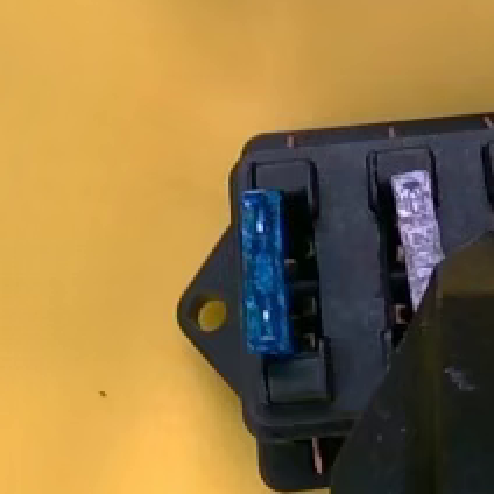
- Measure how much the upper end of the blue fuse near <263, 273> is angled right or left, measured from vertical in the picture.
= 4° left
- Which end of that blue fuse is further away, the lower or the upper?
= the upper end
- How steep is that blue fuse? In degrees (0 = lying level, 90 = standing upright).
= 0°
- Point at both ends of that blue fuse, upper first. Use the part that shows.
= <258, 190> and <268, 357>
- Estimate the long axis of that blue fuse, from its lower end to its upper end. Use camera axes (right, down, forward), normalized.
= [-0.06, -0.97, 0.22]
